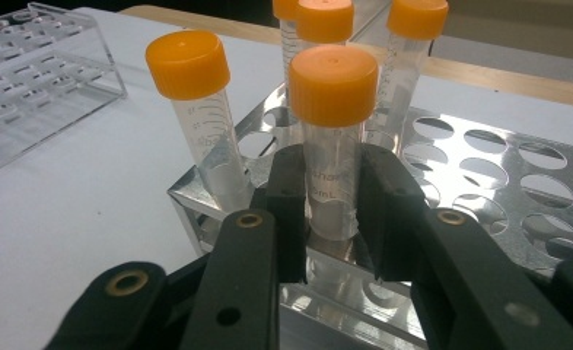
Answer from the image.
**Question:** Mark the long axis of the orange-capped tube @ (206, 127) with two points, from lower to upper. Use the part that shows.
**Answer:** (231, 212) and (179, 31)

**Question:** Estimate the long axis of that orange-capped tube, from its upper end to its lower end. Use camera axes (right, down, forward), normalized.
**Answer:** [0.04, 0.66, 0.75]

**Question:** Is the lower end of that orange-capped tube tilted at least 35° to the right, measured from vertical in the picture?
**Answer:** Nope.

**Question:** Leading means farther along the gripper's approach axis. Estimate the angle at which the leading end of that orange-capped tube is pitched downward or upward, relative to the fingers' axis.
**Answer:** Down by 59°.

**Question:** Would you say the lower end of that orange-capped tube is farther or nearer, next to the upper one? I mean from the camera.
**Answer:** Farther.

